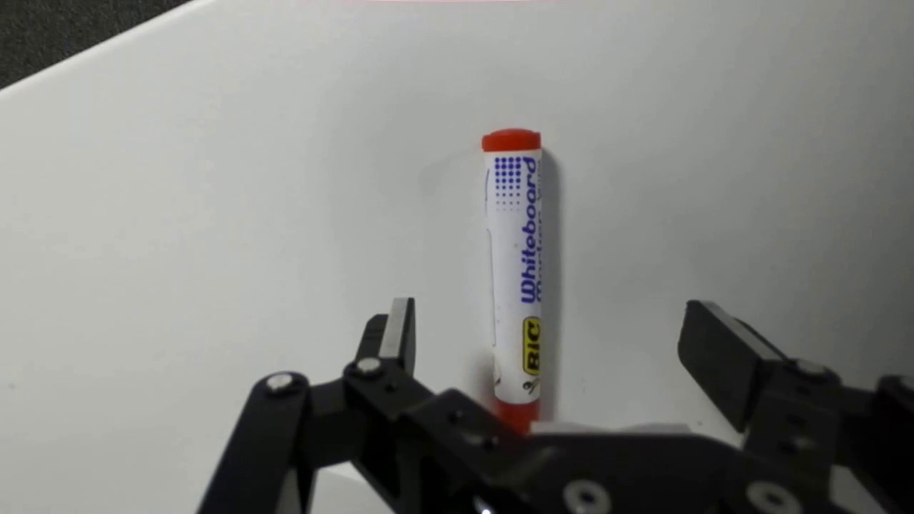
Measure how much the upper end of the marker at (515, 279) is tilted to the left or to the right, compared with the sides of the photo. Left by 1°.
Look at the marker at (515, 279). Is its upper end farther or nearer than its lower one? Nearer.
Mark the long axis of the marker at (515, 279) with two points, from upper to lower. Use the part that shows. (512, 128) and (519, 432)
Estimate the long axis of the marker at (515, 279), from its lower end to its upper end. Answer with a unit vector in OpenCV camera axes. (-0.05, -0.96, -0.27)
